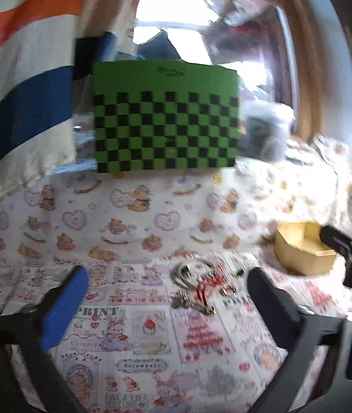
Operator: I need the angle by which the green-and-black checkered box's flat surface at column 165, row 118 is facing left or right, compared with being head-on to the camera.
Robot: 9 degrees right
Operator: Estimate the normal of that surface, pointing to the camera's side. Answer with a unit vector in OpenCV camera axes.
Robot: [0.21, 0.41, -0.89]
